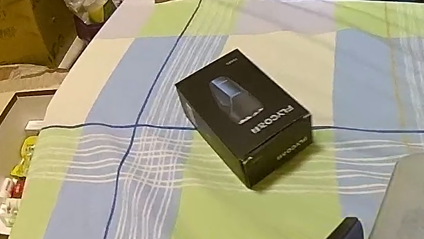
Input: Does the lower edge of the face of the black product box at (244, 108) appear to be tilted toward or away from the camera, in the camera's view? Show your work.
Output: Normal (right, down, forward): (-0.24, -0.67, -0.71)
Result: Toward.
